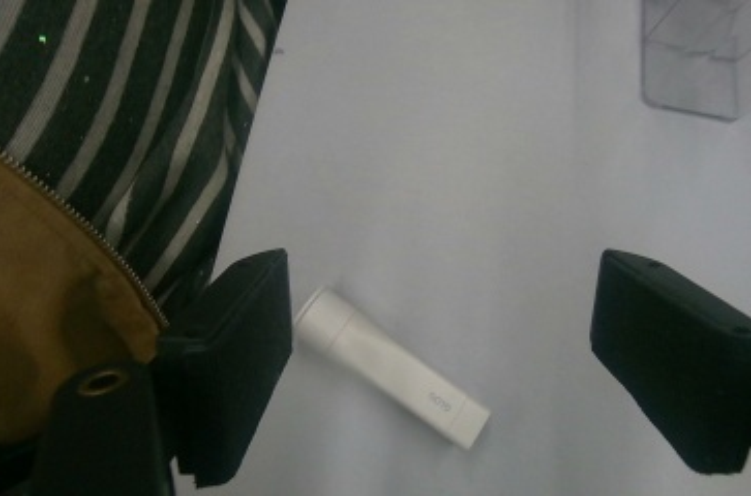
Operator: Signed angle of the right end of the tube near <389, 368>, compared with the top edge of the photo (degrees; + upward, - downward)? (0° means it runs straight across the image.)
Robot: -36
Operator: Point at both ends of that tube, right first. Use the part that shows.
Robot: <479, 433> and <305, 306>
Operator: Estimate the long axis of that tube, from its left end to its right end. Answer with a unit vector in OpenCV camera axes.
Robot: (0.81, 0.58, -0.08)
